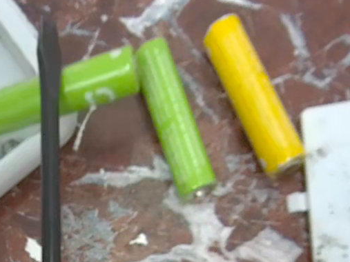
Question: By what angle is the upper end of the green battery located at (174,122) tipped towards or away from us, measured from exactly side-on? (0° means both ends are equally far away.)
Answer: 27 degrees away from us

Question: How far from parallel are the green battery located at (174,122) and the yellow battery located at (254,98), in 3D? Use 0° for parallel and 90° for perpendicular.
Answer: 6 degrees

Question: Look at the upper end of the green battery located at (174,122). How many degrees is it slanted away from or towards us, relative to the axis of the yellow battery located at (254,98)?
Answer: 2 degrees away from us

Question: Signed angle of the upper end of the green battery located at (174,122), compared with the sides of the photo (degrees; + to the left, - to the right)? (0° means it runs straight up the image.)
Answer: 19

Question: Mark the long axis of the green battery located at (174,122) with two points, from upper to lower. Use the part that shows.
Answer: (146,42) and (200,195)

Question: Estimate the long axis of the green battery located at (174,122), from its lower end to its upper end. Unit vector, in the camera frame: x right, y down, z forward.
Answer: [-0.36, -0.82, 0.44]

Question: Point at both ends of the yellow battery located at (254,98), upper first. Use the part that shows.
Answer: (215,21) and (290,170)

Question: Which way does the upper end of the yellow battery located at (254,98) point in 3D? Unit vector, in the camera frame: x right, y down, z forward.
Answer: [-0.45, -0.80, 0.40]

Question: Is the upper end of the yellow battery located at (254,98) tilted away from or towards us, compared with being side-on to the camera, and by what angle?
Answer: 22 degrees away from us

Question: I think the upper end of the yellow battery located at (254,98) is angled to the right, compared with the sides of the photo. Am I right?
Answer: No

